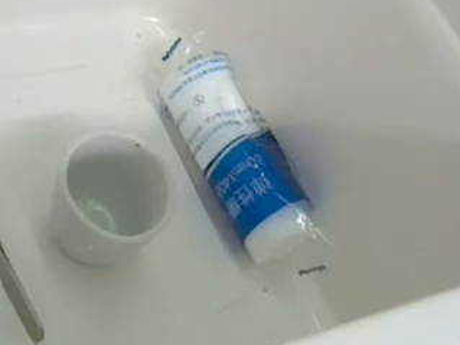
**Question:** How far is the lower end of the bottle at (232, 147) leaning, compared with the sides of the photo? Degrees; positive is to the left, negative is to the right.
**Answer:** -30

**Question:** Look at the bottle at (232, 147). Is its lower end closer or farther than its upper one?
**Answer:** closer

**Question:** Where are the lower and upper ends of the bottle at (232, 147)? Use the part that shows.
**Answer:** (294, 256) and (172, 42)

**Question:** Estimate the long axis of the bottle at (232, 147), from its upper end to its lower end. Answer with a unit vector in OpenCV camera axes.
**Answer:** x=0.47, y=0.81, z=-0.35

